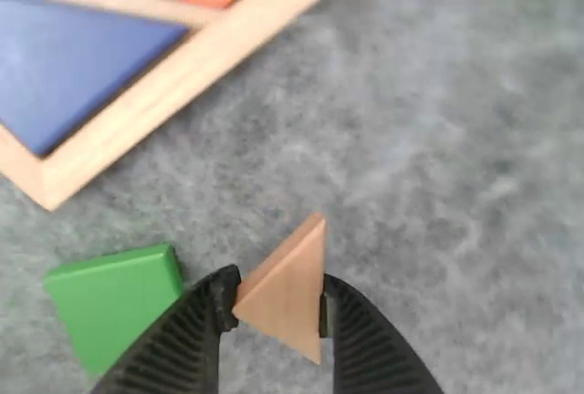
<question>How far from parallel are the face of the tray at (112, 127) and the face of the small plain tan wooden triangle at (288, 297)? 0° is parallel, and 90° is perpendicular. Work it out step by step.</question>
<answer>Normal (right, down, forward): (0.05, 0.26, -0.96)
Other normal: (0.24, 0.31, -0.92)
Result: 12°.</answer>
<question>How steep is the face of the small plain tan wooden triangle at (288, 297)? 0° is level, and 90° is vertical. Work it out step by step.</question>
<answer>Normal (right, down, forward): (0.24, 0.31, -0.92)
Up: (0.10, 0.35, -0.93)
Result: 8°.</answer>
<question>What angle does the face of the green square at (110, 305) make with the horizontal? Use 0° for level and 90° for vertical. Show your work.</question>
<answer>Normal (right, down, forward): (0.13, 0.32, -0.94)
Up: (0.10, 0.35, -0.93)
Result: 2°.</answer>
